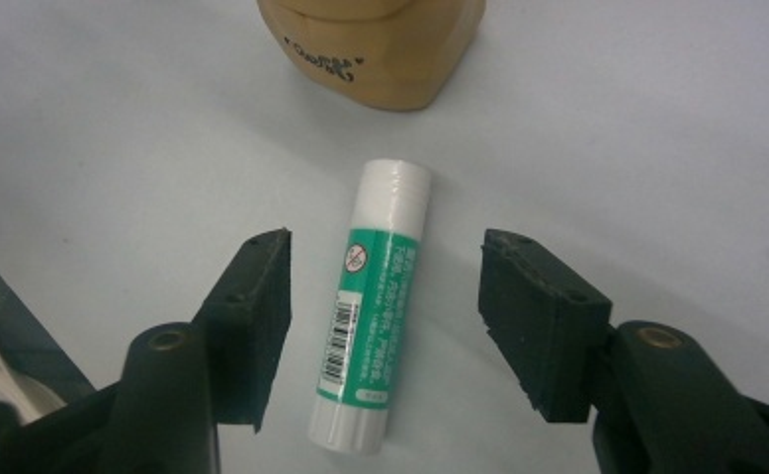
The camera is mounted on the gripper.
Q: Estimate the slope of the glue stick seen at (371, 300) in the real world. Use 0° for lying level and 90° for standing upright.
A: 1 degree
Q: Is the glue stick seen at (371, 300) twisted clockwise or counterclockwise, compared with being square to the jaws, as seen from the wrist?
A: CW
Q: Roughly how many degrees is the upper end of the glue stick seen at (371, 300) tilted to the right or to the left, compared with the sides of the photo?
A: 11 degrees right
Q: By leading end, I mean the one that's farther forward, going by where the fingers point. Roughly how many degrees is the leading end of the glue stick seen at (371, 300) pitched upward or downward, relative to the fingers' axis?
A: 60 degrees up
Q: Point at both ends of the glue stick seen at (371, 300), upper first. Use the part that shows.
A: (399, 160) and (340, 452)
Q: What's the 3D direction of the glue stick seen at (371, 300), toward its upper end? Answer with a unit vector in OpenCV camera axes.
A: [0.19, -0.96, 0.23]
